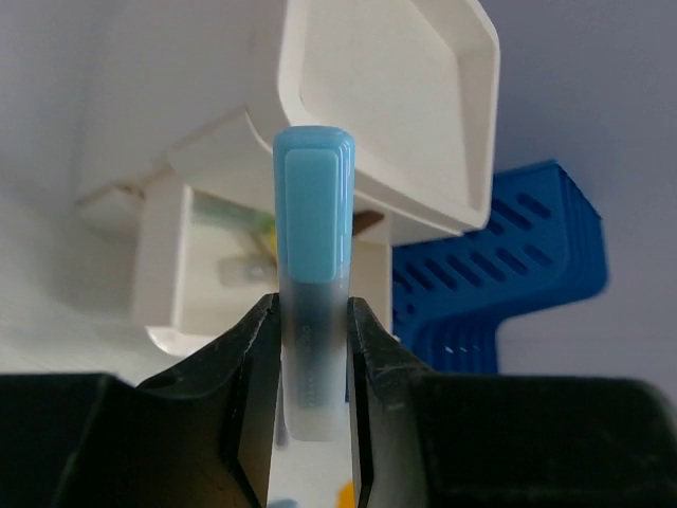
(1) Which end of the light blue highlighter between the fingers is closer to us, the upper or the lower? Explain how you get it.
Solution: Ends: lower (317, 440); upper (313, 126)
Axis, upper to lower (right, down, forward): x=-0.01, y=0.91, z=0.40
Result: Upper
